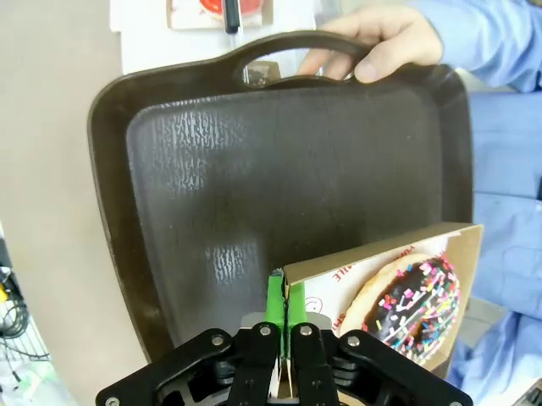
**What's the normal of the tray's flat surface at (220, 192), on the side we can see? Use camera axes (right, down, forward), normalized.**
(0.20, 0.08, -0.98)

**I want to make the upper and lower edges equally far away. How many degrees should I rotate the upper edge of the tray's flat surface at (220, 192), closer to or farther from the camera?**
Turn it farther from the camera by 3°.

